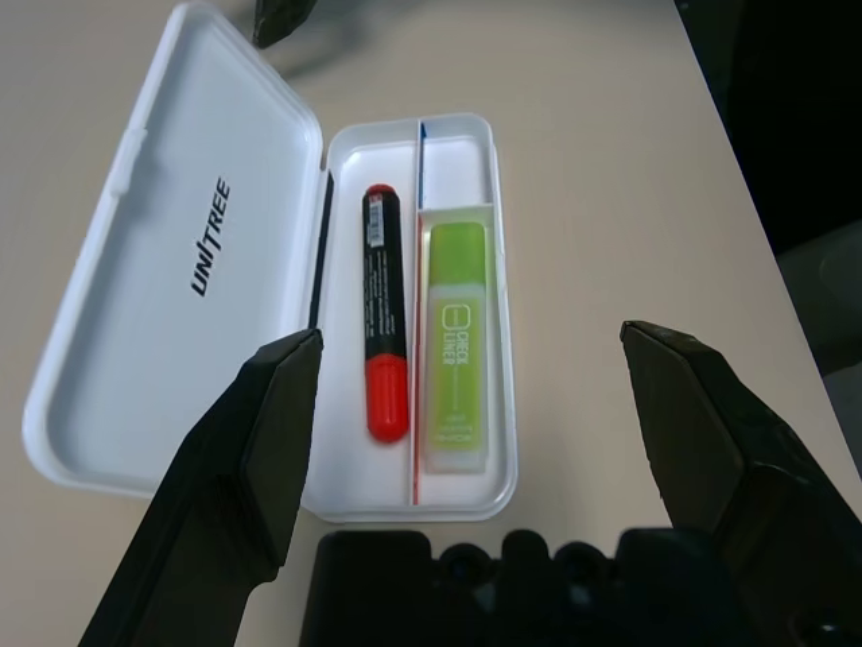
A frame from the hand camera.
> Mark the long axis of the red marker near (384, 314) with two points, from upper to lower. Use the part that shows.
(381, 185) and (388, 441)
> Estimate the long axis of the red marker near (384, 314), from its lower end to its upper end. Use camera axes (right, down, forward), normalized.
[-0.06, -0.88, 0.46]
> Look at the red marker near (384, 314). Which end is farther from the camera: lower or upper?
The upper end.
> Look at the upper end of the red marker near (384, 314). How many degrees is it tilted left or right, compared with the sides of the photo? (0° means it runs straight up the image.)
1 degree left.
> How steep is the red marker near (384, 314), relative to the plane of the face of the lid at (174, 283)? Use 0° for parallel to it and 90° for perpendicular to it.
6 degrees.
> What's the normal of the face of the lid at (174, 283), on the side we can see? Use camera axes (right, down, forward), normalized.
[0.89, -0.17, -0.41]
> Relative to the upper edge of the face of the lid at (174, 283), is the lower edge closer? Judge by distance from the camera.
Yes.
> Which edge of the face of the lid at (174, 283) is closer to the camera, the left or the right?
The left edge.
